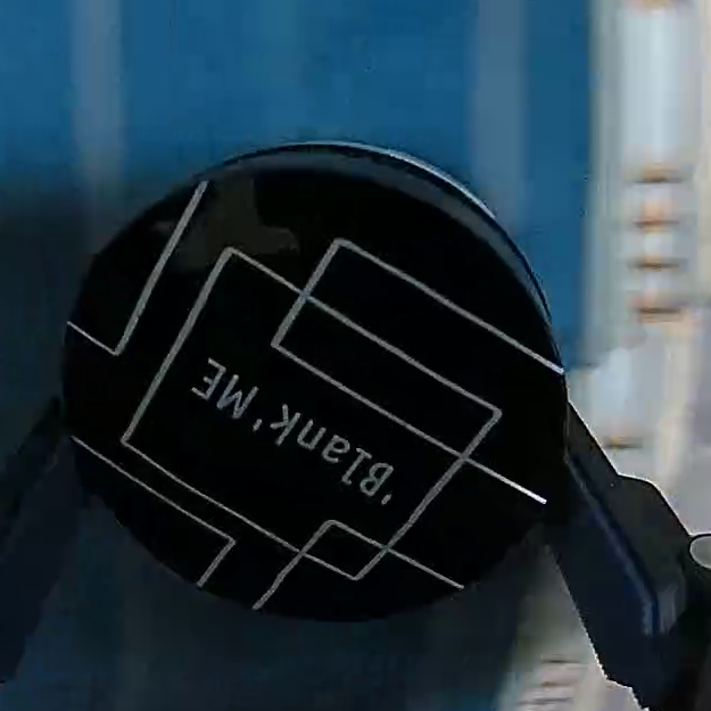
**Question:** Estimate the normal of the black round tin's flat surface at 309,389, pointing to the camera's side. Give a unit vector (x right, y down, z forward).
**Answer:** x=-0.02, y=0.40, z=-0.92

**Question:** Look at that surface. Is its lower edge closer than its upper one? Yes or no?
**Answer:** No.

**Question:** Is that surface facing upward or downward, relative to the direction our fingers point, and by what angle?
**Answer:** Up by 2 degrees.

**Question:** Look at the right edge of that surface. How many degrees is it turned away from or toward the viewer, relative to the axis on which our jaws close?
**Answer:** Toward by 5 degrees.

